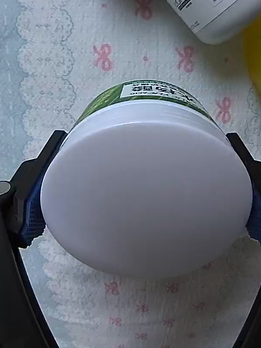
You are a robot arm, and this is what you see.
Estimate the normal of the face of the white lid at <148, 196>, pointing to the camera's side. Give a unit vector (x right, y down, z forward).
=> x=-0.04, y=0.41, z=-0.91
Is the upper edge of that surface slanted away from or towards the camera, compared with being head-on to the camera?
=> towards
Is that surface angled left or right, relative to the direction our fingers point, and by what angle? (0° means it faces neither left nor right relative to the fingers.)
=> right by 1 degree
